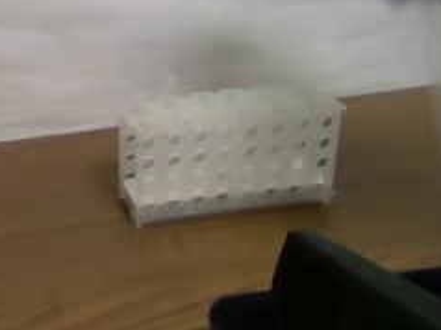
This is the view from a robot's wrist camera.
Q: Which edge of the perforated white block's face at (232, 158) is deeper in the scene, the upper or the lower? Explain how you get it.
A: Normal (right, down, forward): (0.41, 0.46, -0.79)
Result: the lower edge
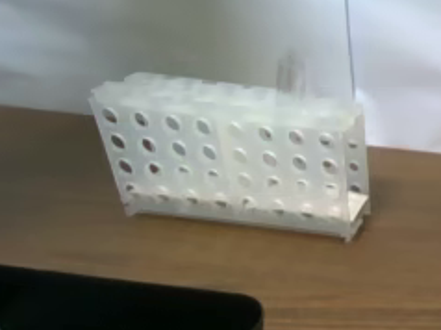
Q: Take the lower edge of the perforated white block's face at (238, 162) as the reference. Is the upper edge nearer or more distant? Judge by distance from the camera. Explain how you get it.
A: Normal (right, down, forward): (-0.47, 0.39, -0.79)
Result: nearer
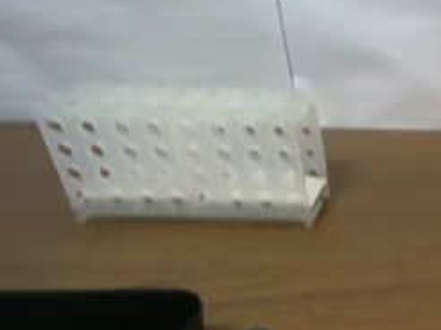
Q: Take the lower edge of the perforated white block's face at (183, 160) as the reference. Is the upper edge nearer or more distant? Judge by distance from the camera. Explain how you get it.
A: Normal (right, down, forward): (-0.40, 0.45, -0.80)
Result: nearer
